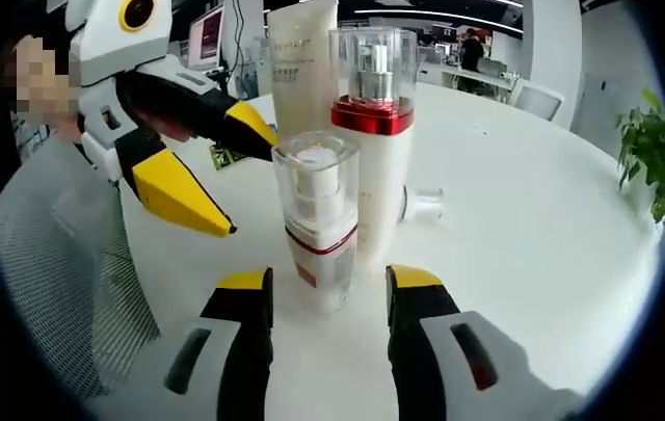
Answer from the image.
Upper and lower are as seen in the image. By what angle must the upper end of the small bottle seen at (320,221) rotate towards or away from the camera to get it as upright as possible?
Turn it towards the camera by 6°
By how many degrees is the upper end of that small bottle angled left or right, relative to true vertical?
0°
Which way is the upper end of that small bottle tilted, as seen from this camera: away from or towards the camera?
Towards
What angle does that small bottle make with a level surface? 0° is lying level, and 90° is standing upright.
84°
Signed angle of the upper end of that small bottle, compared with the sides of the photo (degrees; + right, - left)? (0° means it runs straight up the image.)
-5
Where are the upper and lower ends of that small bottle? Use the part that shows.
(314,131) and (328,310)
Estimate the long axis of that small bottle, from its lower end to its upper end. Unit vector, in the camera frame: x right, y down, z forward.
(-0.03, -0.80, -0.60)
